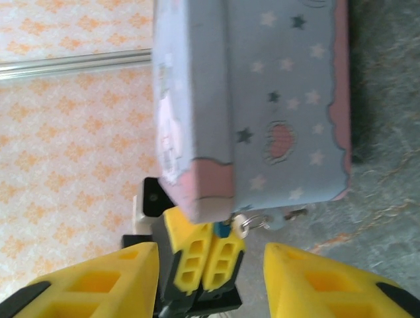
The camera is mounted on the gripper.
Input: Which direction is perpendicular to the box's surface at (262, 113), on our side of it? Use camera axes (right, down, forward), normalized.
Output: (0.22, 0.09, -0.97)
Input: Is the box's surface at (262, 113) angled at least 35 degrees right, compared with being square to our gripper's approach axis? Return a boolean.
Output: false
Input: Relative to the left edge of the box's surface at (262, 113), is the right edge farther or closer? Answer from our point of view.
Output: farther
